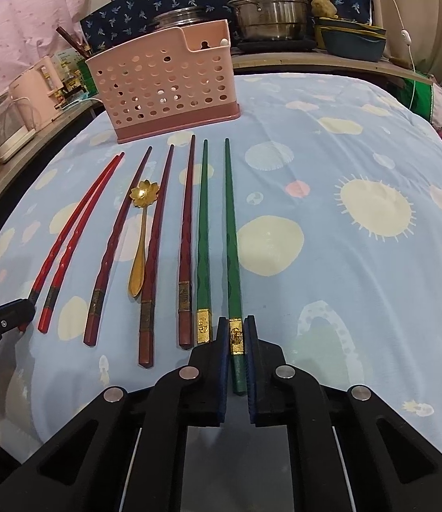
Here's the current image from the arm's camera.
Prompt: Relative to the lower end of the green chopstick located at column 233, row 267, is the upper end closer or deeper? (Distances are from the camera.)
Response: deeper

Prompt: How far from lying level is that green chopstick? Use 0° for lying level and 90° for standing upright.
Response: 1 degree

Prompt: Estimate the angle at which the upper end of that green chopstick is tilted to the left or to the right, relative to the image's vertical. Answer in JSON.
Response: {"direction": "left", "degrees": 3}

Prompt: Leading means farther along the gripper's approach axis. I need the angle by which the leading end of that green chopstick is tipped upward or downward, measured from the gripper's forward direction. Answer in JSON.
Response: {"direction": "up", "degrees": 40}

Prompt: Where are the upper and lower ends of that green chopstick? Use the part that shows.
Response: column 227, row 138 and column 239, row 395

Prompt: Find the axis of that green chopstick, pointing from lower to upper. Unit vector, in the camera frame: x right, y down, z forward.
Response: (-0.01, -0.79, 0.61)

